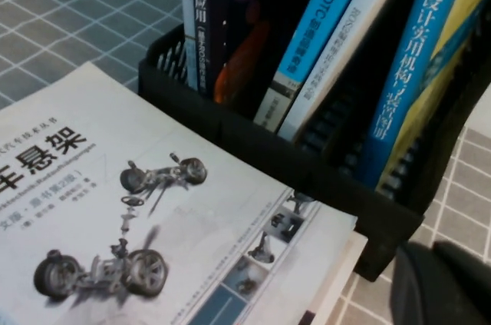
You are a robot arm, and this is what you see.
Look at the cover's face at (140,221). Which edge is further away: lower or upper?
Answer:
The upper edge.
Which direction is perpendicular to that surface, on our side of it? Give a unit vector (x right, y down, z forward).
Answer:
(0.19, -0.66, -0.72)
